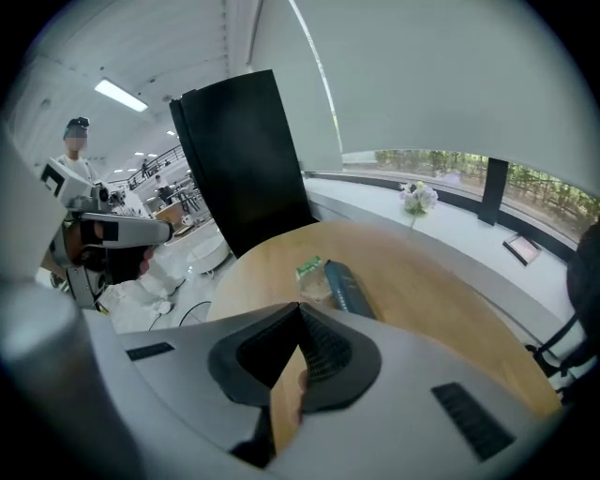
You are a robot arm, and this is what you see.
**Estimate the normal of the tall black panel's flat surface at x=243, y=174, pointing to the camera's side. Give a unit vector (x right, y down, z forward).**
x=0.32, y=0.45, z=-0.84

